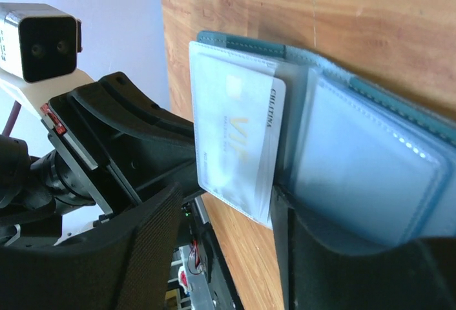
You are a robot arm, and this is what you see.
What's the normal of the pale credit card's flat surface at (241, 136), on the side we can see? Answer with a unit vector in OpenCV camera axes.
[-0.69, 0.39, -0.60]

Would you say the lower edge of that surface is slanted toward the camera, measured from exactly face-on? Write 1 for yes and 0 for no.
0

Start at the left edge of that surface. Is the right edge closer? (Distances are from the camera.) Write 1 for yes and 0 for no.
1

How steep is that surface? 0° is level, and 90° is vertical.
28°

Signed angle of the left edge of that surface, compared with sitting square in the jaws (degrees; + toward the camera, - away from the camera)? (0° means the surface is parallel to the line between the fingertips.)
-42

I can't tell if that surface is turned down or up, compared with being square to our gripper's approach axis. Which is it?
Up

